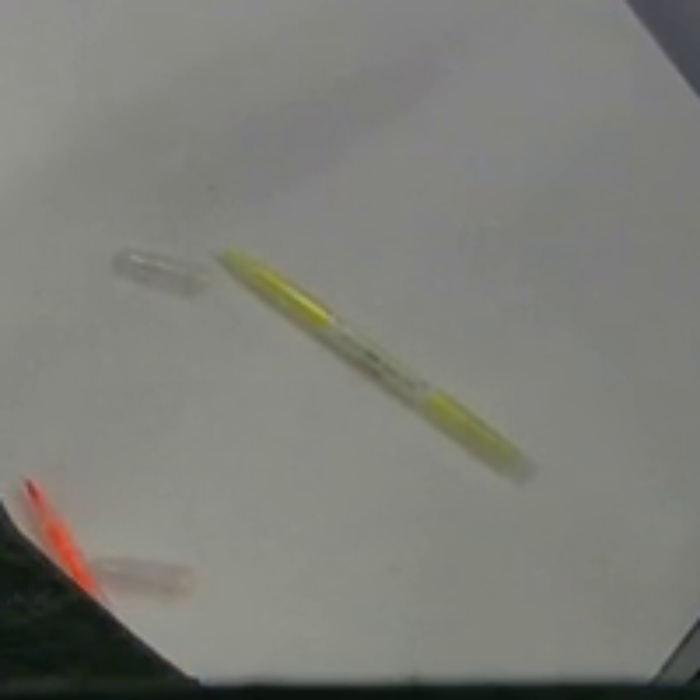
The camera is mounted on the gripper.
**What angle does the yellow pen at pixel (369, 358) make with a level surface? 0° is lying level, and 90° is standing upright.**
1°

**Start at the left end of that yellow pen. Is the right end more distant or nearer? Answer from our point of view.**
More distant

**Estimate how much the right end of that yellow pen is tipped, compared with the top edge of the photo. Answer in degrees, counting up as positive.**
-36

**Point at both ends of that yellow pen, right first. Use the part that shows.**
(528, 472) and (220, 251)

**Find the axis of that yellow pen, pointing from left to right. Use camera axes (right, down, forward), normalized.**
(0.73, 0.54, 0.42)

